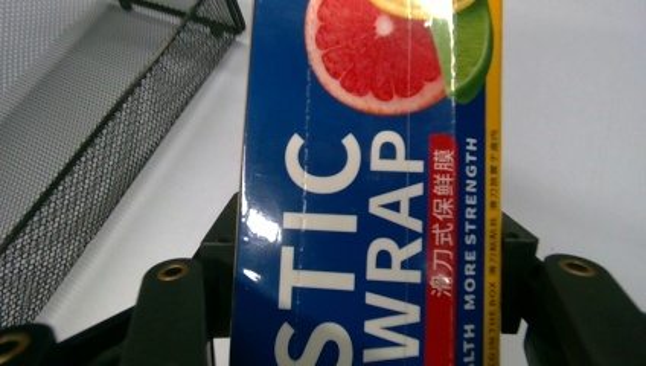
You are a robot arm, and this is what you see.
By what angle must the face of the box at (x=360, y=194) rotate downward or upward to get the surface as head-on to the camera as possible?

turn it downward by 3 degrees

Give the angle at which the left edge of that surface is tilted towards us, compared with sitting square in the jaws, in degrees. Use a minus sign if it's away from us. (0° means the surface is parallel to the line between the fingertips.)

-5

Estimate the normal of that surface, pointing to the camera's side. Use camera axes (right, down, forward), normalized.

x=-0.07, y=-0.08, z=-0.99

